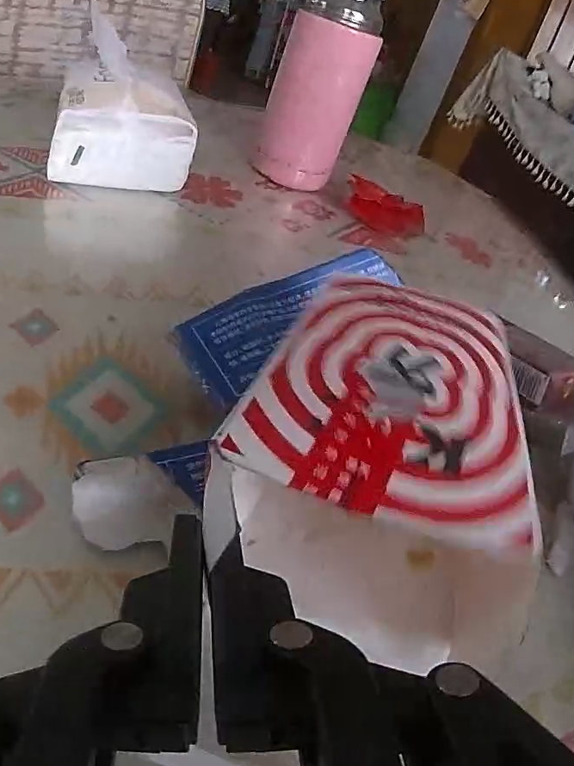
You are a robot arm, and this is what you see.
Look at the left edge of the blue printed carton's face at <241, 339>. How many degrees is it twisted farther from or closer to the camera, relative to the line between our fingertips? 3° farther from the camera.
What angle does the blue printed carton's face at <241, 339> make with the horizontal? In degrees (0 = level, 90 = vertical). 21°.
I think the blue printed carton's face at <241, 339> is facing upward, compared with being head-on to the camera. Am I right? Yep.
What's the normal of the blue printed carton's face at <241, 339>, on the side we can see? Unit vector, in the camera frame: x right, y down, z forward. [0.09, -0.51, -0.86]
